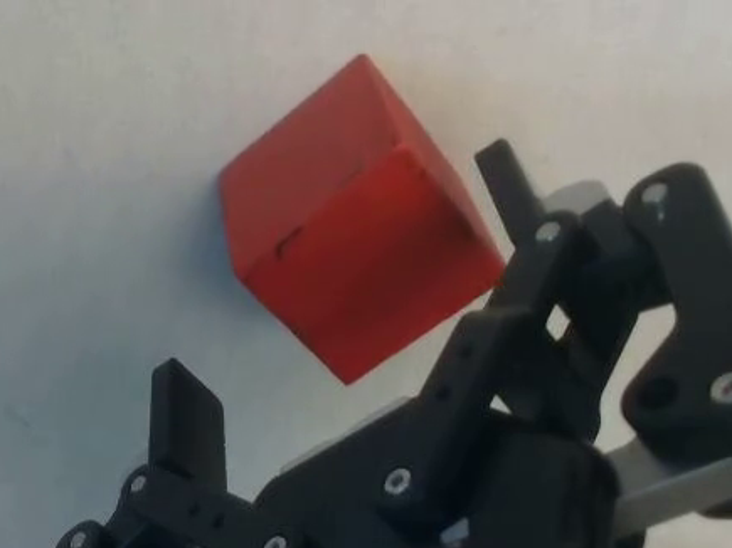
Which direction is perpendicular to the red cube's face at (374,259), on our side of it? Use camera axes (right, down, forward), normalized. x=0.18, y=0.53, z=-0.83
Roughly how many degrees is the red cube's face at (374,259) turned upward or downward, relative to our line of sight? 32 deg down.
